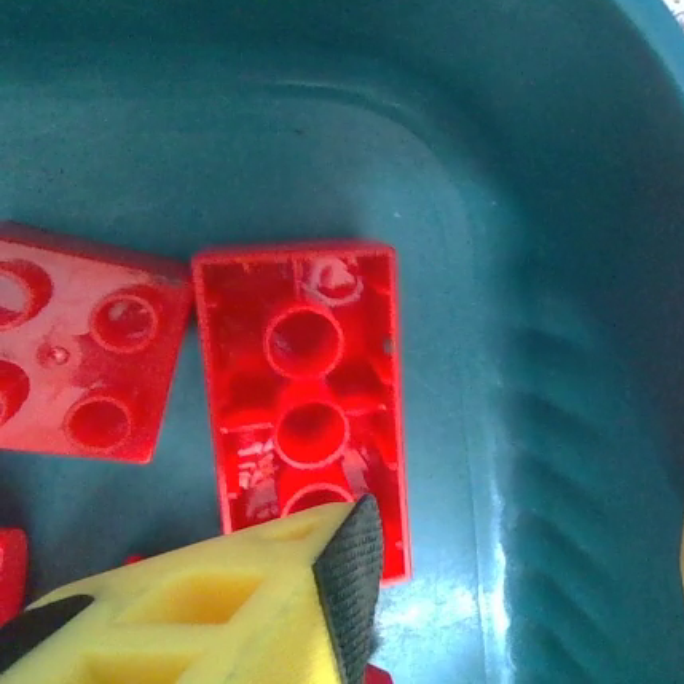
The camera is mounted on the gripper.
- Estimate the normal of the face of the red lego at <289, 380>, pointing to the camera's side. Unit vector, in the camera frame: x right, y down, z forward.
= (0.06, 0.22, -0.97)
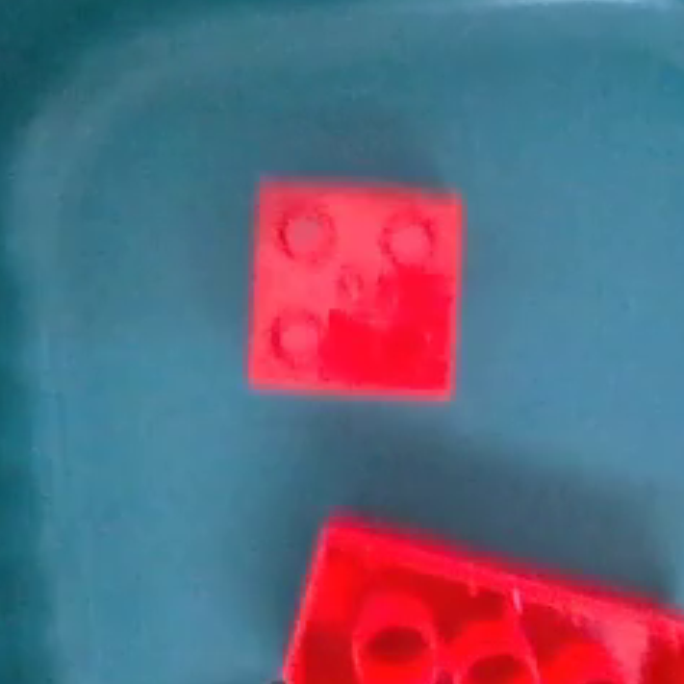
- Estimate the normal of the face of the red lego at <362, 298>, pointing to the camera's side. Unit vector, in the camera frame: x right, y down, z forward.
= (-0.02, 0.11, -0.99)
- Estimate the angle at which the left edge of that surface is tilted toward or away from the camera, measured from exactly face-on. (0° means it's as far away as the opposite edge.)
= 0°.
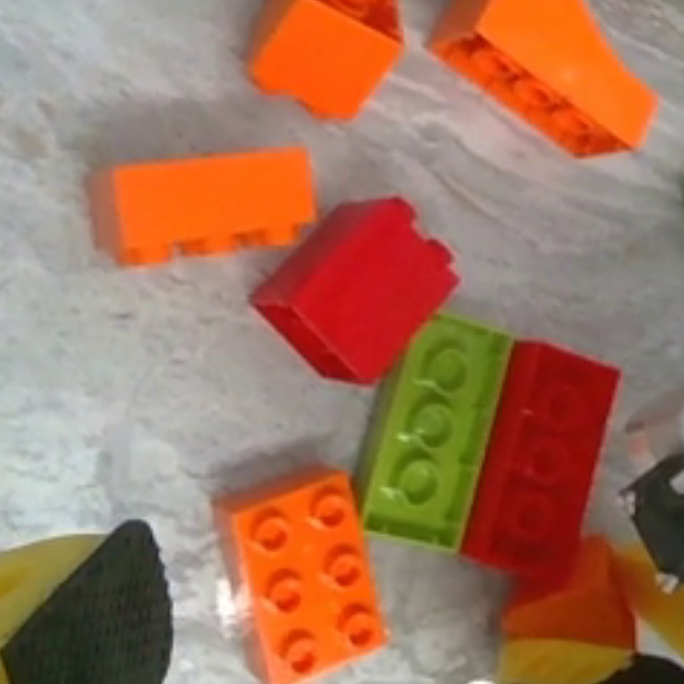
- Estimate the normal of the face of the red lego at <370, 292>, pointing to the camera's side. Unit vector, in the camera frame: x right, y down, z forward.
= (0.39, 0.04, -0.92)
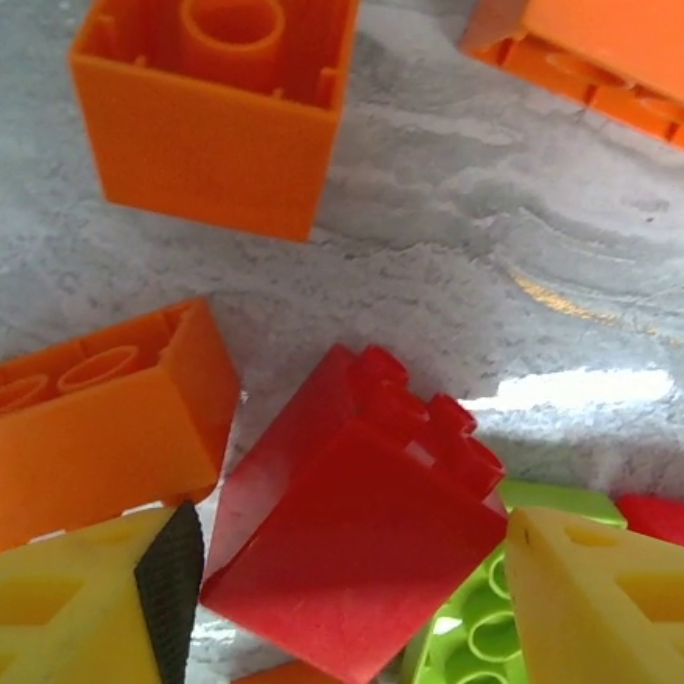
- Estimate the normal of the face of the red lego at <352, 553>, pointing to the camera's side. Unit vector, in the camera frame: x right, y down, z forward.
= (0.05, 0.34, -0.94)
